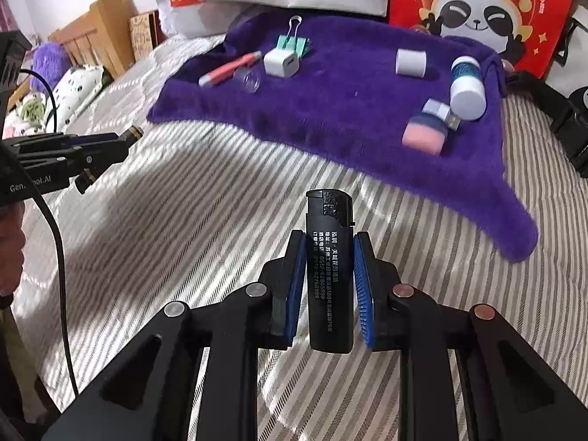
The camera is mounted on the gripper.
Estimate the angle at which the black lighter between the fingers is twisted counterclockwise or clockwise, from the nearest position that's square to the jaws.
1° counterclockwise

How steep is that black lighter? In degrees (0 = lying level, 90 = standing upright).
20°

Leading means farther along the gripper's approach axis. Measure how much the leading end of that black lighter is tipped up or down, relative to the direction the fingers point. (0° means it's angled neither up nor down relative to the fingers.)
57° up

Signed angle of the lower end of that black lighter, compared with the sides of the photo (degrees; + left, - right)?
-1

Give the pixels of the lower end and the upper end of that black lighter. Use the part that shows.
<332, 353> and <329, 189>

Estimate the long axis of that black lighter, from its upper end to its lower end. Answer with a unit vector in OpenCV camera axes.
[-0.01, 0.99, -0.14]

